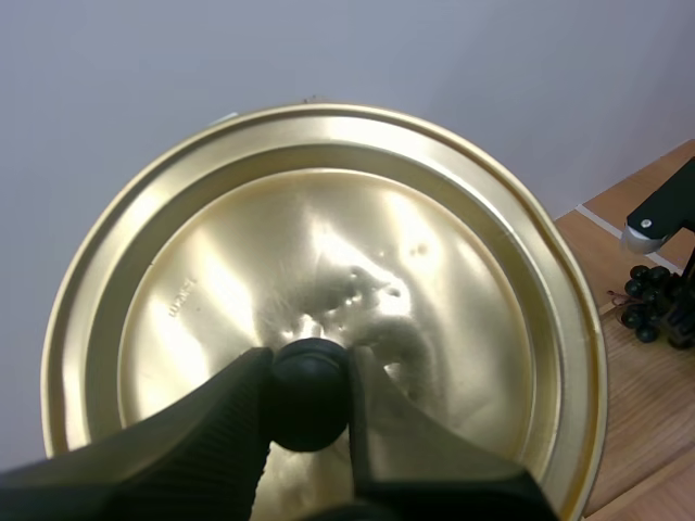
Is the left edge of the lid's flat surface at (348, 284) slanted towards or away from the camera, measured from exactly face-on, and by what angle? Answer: 4 deg away from the camera.
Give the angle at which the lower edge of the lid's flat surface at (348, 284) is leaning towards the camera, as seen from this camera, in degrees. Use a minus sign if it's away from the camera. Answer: 3
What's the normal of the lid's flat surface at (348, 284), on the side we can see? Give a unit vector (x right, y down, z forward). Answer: [-0.07, -0.11, -0.99]
